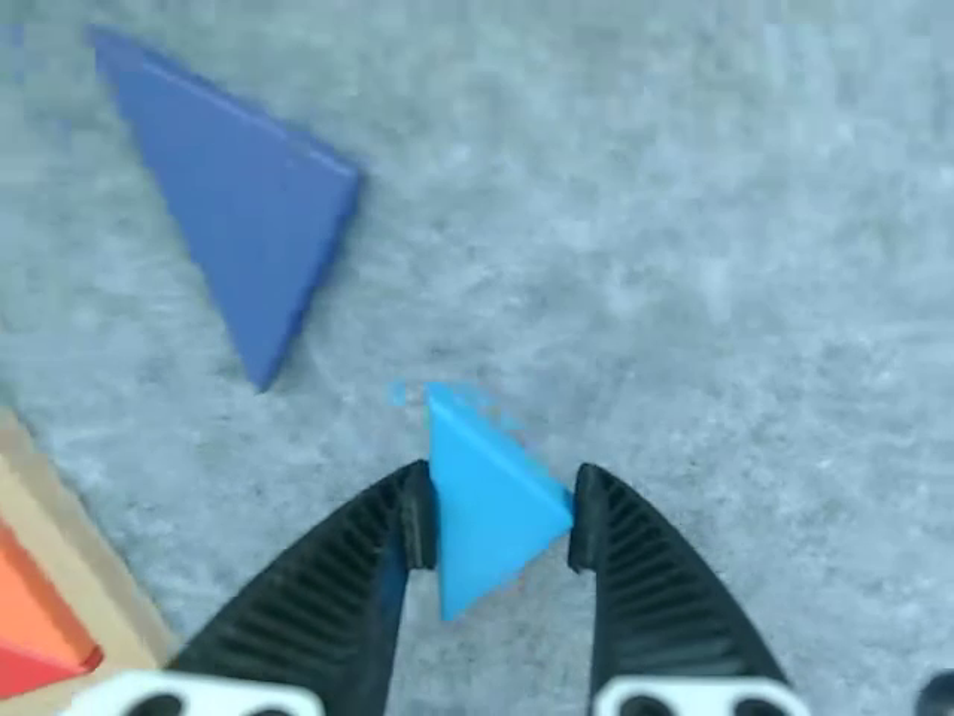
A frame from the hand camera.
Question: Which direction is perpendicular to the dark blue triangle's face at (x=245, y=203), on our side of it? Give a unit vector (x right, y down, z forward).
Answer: x=-0.06, y=0.37, z=-0.93

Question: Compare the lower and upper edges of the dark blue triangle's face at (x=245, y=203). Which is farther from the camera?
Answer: lower

